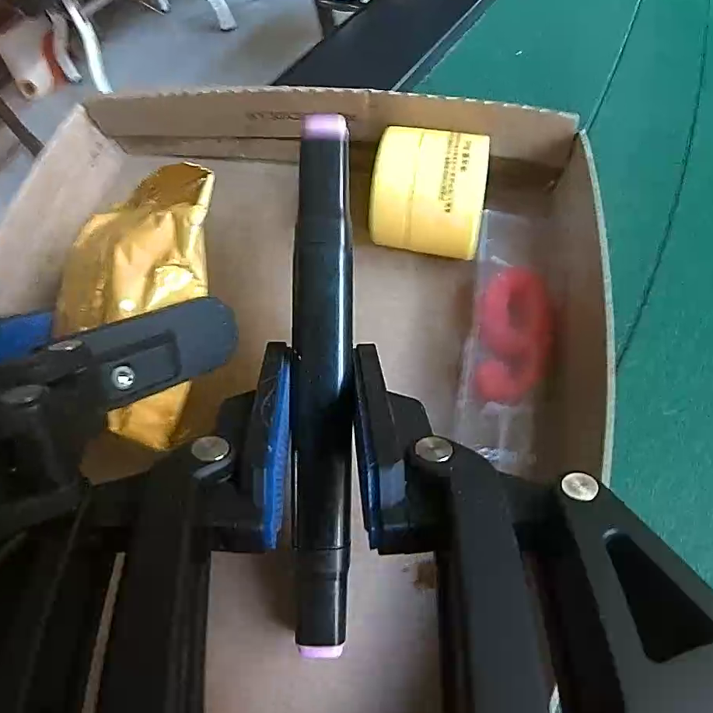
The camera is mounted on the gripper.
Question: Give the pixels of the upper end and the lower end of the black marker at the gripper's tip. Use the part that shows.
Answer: column 324, row 116 and column 321, row 657

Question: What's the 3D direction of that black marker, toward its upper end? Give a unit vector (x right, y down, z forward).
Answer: [-0.01, -1.00, 0.05]

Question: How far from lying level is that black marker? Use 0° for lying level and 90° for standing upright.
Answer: 16 degrees

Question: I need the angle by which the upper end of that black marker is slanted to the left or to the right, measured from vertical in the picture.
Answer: 0 degrees

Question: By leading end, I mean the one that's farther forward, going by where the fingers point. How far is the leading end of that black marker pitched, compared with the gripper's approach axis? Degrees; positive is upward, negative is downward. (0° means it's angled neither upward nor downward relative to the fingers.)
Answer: 58

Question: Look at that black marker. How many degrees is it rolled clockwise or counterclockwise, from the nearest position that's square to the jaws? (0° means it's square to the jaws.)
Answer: 0 degrees

